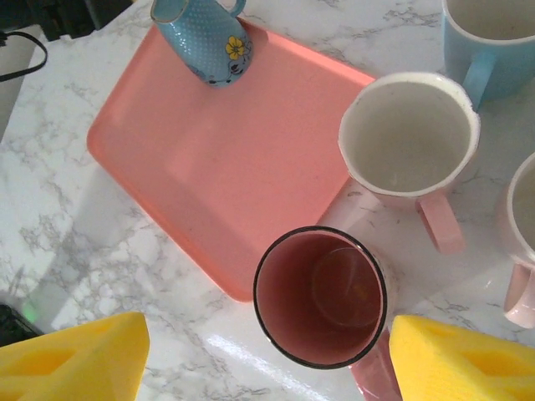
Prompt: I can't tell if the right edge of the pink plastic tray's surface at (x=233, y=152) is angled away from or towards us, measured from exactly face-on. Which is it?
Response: towards

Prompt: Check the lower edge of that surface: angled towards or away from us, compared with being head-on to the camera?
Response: towards

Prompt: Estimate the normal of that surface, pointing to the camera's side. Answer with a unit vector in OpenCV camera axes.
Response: x=-0.42, y=-0.19, z=-0.89

